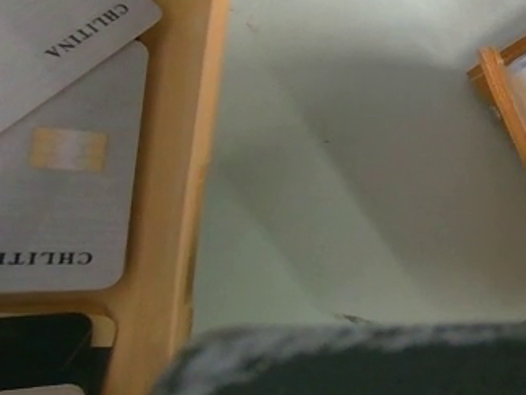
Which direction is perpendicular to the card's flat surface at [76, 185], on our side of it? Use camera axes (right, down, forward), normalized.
x=0.25, y=-0.27, z=-0.93

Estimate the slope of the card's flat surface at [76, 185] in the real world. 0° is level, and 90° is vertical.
1 degree.

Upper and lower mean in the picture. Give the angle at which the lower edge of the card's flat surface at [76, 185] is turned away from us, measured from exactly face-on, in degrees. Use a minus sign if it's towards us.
-16

